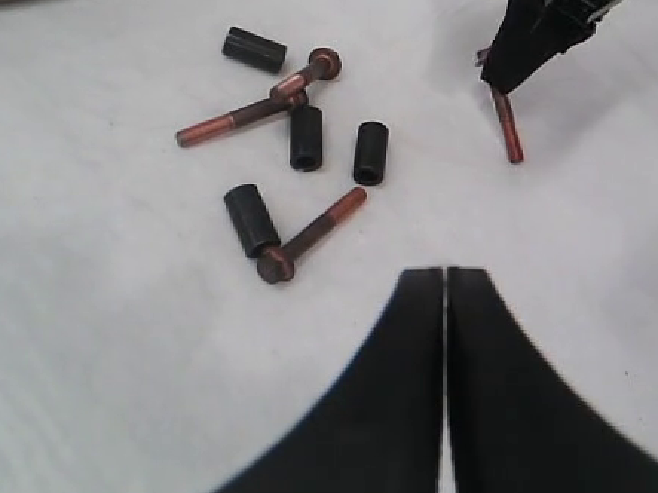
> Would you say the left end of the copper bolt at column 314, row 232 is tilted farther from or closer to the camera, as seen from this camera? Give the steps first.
Ends: left column 261, row 276; right column 365, row 190
Axis, right to left (right, down, forward): [-0.61, 0.53, -0.59]
Result: Closer
